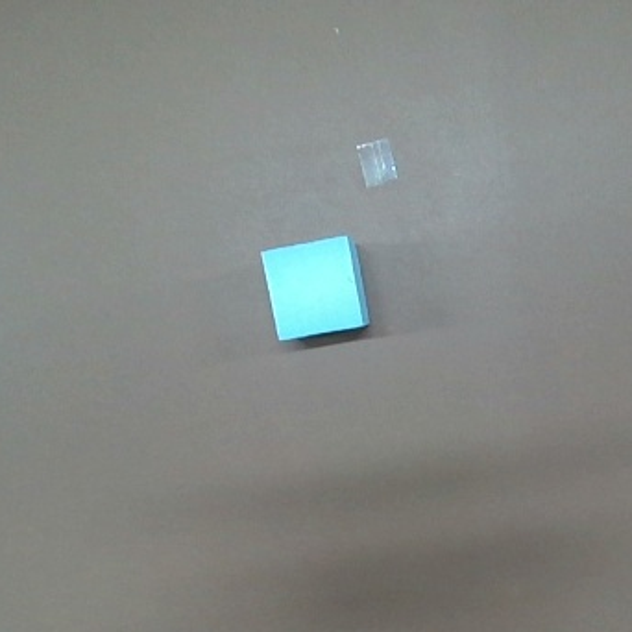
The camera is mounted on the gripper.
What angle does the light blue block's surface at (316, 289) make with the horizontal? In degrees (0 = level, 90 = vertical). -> 3°
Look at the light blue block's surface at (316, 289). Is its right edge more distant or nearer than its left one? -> nearer
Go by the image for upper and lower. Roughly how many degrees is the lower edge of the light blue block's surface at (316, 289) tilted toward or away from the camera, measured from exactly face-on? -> 2° away from the camera
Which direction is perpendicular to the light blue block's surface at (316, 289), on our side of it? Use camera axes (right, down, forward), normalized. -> (-0.17, 0.07, -0.98)
